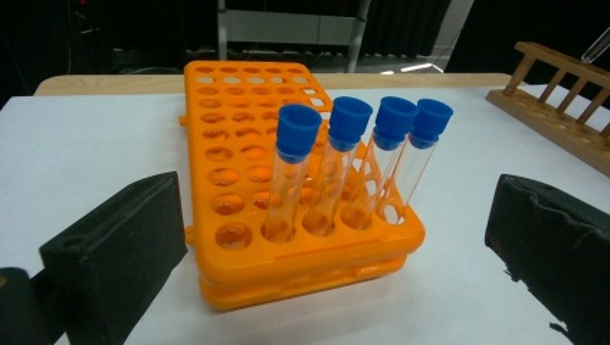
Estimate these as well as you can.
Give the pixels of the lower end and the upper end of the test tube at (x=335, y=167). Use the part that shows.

(x=314, y=234) and (x=355, y=98)

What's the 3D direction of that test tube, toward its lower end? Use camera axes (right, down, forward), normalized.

(-0.16, 0.74, 0.65)

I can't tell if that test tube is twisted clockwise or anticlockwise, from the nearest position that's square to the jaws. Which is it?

Clockwise.

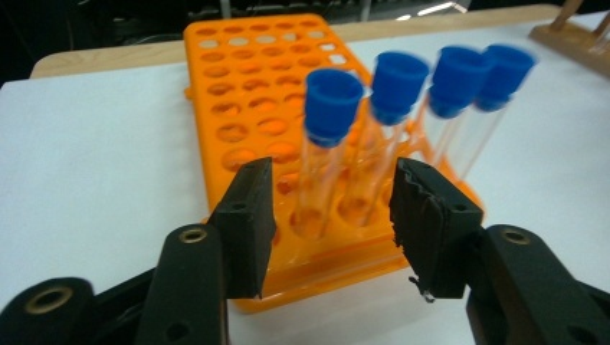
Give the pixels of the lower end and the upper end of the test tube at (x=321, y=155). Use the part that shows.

(x=307, y=239) and (x=336, y=69)

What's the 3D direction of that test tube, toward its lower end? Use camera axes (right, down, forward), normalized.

(-0.08, 0.64, 0.76)

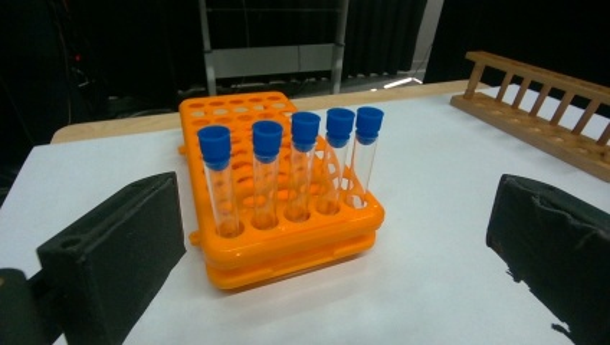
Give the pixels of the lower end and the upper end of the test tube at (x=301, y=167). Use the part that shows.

(x=295, y=222) and (x=306, y=112)

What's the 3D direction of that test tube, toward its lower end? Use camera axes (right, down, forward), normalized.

(-0.09, 0.80, 0.59)

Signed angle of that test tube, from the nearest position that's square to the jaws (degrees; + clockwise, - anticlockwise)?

6

